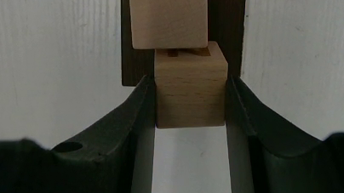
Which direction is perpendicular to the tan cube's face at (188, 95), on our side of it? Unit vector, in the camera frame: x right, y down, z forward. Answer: x=0.01, y=0.43, z=-0.90
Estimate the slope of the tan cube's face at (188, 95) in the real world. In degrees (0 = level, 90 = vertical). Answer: 3°
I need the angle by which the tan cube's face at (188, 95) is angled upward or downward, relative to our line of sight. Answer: 25° down
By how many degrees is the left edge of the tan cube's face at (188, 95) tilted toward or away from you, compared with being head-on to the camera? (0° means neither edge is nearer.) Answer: 4° toward
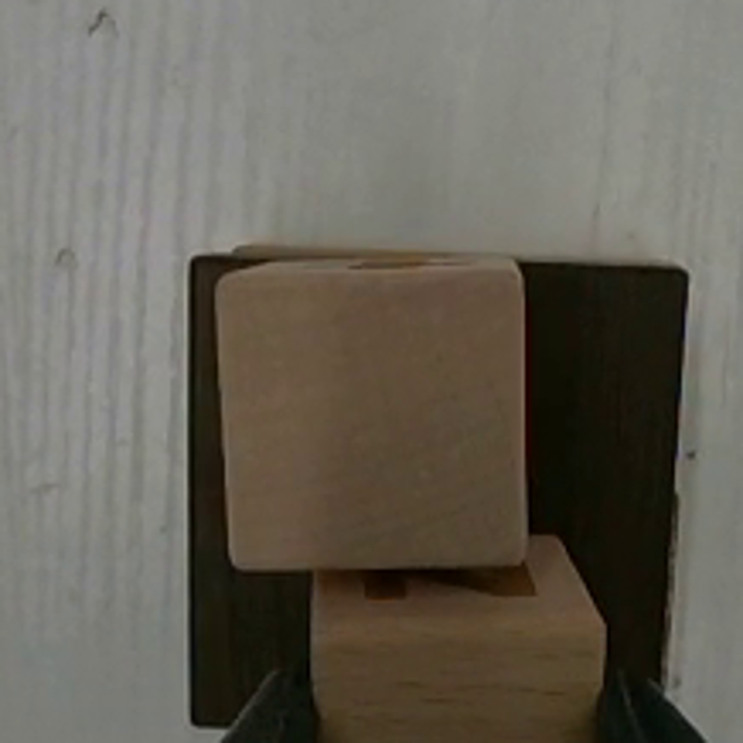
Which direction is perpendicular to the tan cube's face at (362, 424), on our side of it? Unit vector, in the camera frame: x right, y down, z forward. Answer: x=-0.08, y=0.08, z=-0.99
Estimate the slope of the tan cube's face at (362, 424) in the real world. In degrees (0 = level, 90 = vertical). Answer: 2°
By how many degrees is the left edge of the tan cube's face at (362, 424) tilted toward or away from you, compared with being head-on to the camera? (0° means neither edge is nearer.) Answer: 5° away
